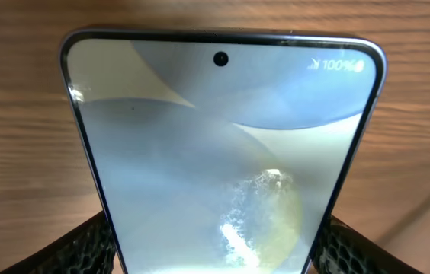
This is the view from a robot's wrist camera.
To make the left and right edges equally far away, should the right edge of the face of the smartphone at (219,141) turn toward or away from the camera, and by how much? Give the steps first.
Normal (right, down, forward): (-0.05, 0.48, -0.88)
Result: turn it away from the camera by 2 degrees
